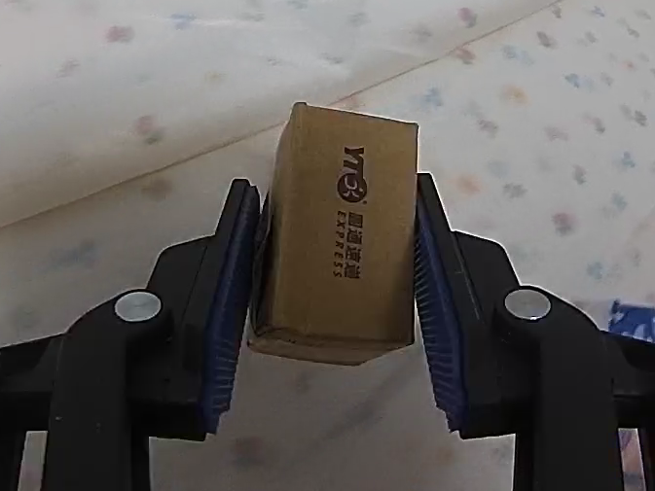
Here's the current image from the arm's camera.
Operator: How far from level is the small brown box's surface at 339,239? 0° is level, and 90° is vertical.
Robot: 10 degrees.
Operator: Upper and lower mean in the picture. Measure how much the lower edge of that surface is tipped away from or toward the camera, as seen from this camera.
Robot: Toward the camera by 18 degrees.
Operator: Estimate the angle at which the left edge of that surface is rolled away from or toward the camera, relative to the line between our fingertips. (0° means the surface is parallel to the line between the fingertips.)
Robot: Toward the camera by 8 degrees.
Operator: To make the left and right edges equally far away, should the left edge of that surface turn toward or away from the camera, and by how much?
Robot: Turn it away from the camera by 10 degrees.
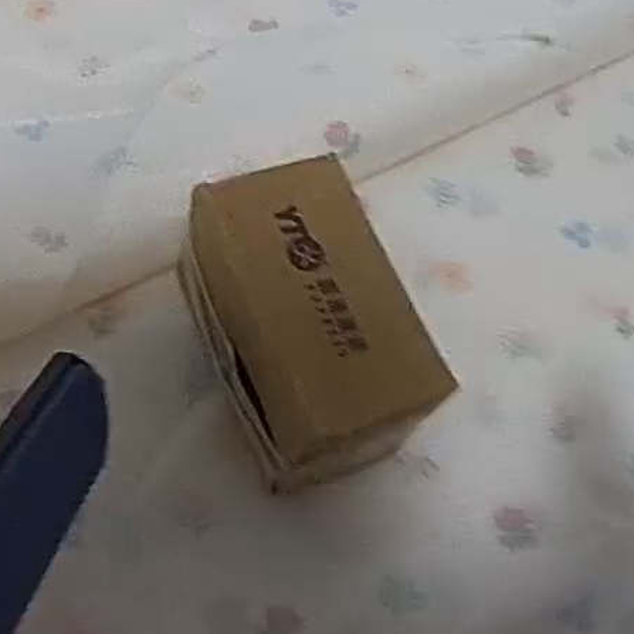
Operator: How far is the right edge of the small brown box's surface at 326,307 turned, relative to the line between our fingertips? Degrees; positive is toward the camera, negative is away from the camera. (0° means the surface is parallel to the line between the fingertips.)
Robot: -18
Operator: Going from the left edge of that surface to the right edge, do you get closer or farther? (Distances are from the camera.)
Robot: Farther.
